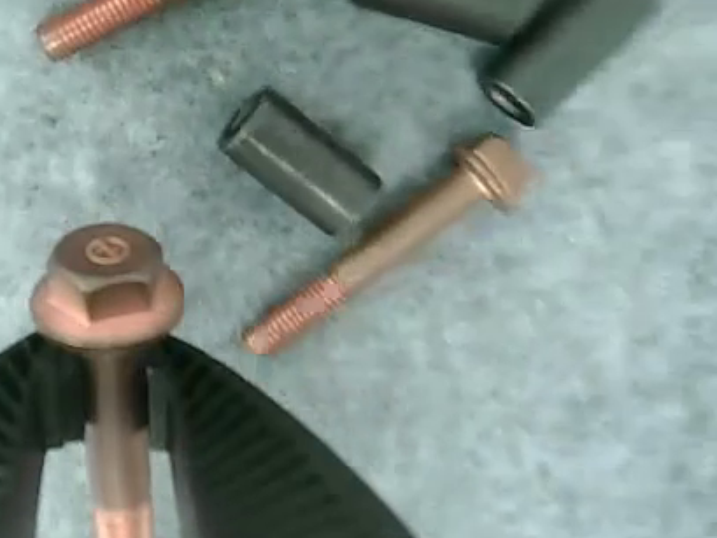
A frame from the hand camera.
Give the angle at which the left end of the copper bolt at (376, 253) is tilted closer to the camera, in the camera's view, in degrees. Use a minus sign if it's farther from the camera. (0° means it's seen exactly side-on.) -3
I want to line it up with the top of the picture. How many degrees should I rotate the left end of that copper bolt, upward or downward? Turn it 37° up
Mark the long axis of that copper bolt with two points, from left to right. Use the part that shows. (249, 348) and (515, 151)
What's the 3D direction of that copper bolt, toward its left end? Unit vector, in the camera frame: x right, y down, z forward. (-0.79, 0.61, 0.08)
